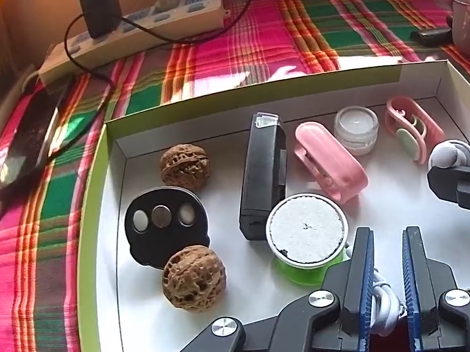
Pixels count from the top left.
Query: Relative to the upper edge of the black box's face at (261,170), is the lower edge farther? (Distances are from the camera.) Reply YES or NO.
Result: NO
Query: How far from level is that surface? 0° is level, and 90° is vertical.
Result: 9 degrees
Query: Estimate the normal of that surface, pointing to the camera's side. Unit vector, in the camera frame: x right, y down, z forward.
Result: x=-0.07, y=-0.57, z=-0.82
